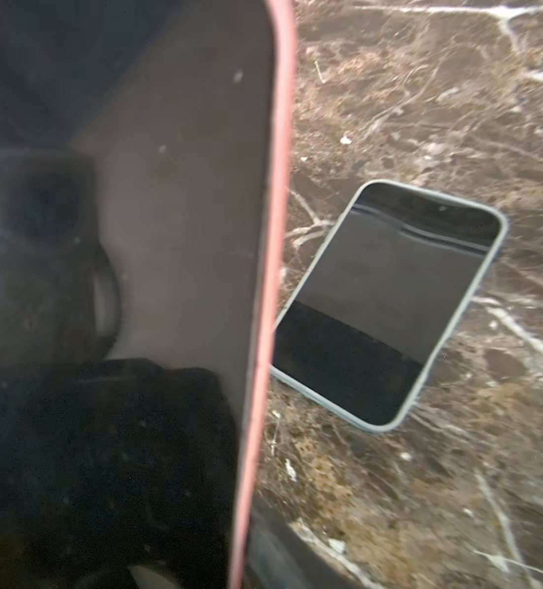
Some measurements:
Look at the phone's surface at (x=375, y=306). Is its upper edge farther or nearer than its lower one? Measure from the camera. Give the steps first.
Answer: Normal (right, down, forward): (0.14, -0.40, -0.91)
Result: farther
